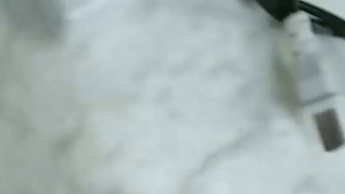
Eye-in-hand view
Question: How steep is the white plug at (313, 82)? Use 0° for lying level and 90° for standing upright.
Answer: 0 degrees

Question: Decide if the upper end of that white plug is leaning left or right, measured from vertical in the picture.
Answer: left

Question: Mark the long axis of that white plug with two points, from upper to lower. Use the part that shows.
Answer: (290, 14) and (335, 149)

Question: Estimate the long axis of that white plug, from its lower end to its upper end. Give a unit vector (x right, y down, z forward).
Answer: x=-0.35, y=-0.93, z=0.08

